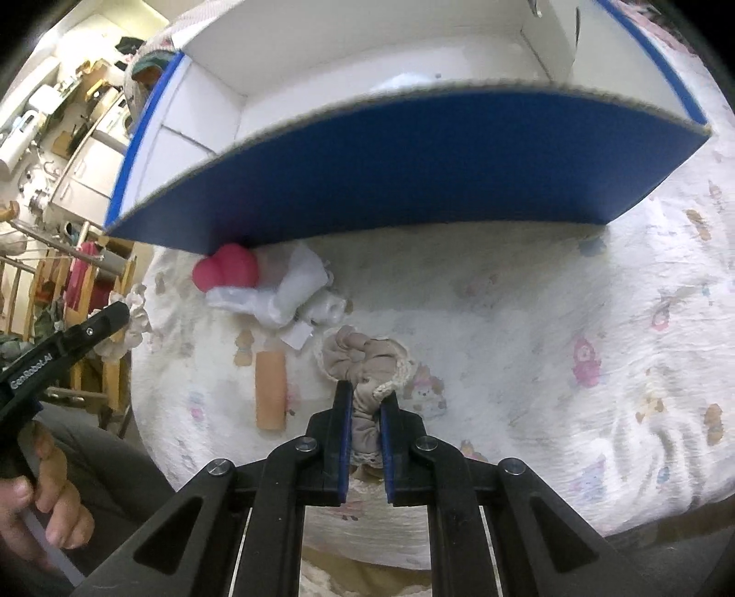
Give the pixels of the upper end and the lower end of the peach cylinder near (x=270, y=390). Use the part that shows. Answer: (x=270, y=348) and (x=271, y=431)
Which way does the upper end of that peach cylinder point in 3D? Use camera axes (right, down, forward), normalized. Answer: (-0.06, -0.93, 0.36)
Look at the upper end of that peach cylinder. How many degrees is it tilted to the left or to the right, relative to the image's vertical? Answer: 1 degree left.
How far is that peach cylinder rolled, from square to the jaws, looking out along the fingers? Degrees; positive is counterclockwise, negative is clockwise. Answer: 4
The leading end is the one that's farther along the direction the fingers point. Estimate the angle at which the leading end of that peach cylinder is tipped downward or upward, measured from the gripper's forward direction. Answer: 58 degrees up.
